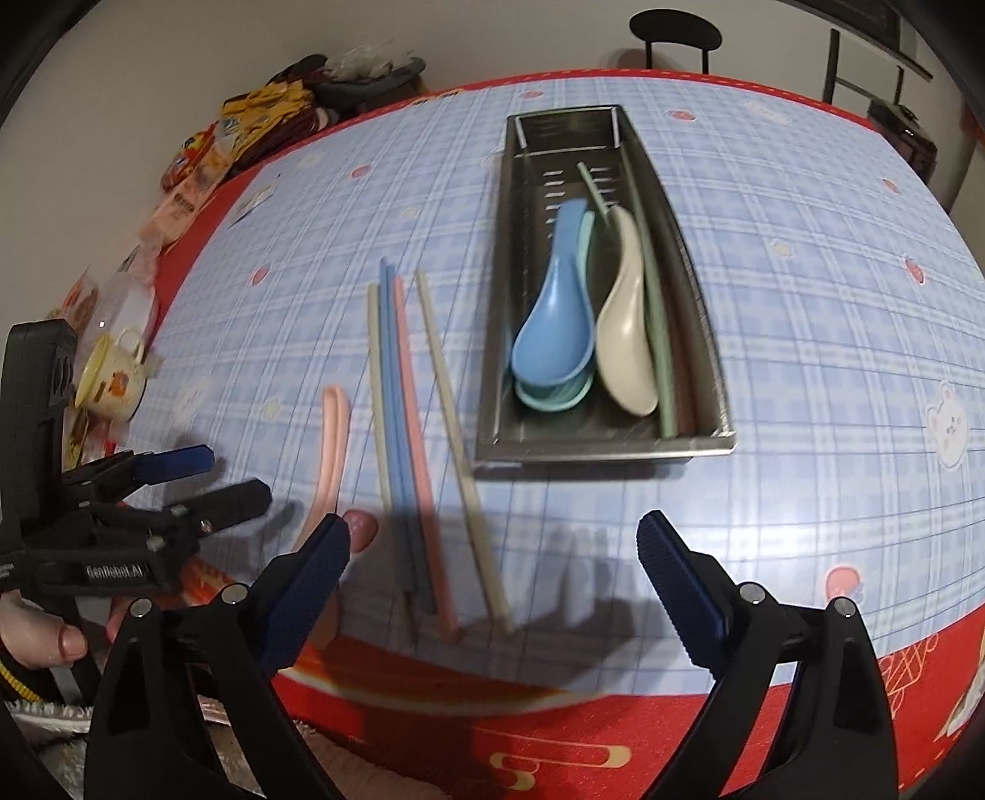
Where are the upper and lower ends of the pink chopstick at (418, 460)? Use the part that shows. (397, 276) and (453, 641)
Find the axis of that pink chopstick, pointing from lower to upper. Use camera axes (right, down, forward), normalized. x=-0.21, y=-0.87, z=0.45
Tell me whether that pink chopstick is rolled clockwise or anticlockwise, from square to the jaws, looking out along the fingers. Anticlockwise.
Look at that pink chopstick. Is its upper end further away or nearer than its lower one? Further away.
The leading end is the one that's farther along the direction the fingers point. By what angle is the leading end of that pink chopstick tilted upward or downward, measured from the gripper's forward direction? 49° up.
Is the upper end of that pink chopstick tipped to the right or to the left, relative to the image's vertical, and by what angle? 9° left.
